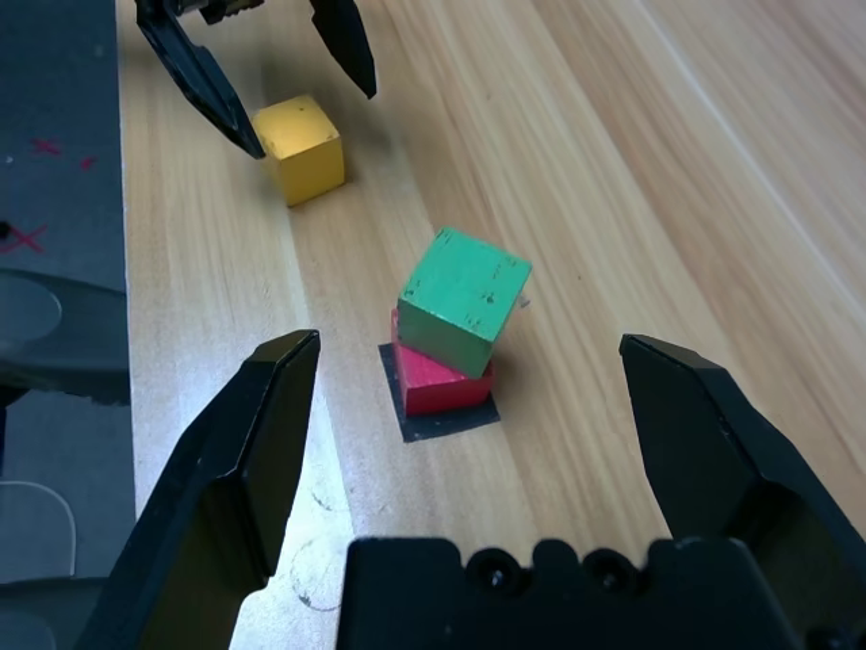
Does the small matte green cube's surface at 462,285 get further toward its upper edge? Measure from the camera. Yes.
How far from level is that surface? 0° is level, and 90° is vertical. 2°.
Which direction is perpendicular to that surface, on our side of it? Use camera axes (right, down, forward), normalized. (0.02, -0.46, -0.89)
